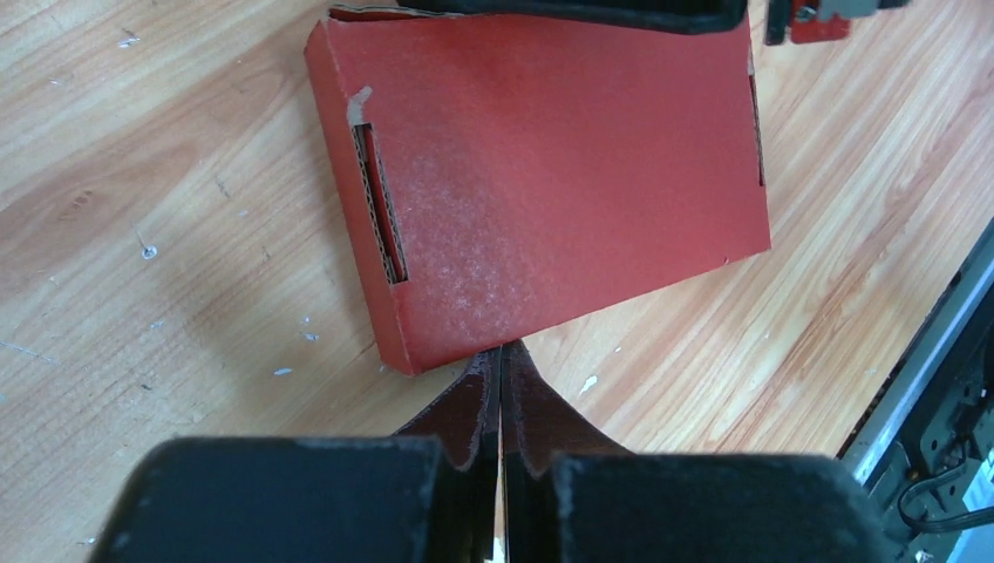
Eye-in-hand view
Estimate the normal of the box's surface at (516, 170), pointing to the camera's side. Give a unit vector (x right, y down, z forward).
x=0.41, y=0.09, z=-0.91
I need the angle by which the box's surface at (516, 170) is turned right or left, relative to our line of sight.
Right by 27°
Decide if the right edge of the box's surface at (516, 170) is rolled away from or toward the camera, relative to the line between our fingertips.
Away from the camera
